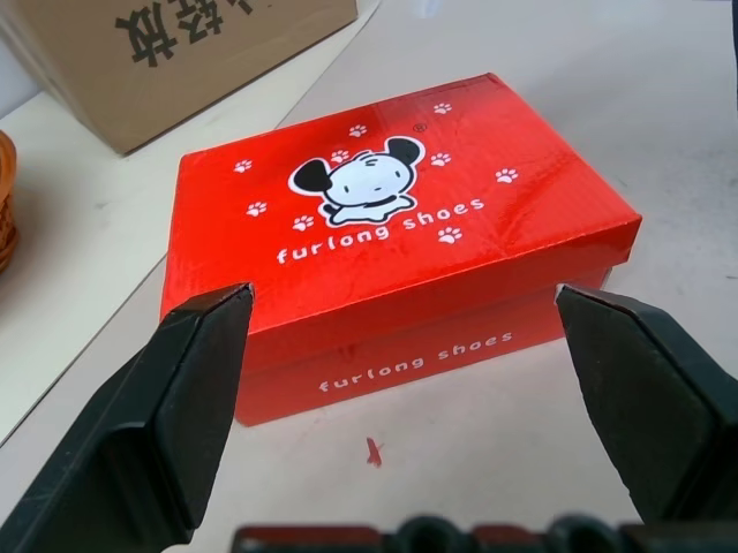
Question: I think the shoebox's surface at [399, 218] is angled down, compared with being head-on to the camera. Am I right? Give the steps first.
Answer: Normal (right, down, forward): [-0.17, -0.67, -0.72]
Result: Nope

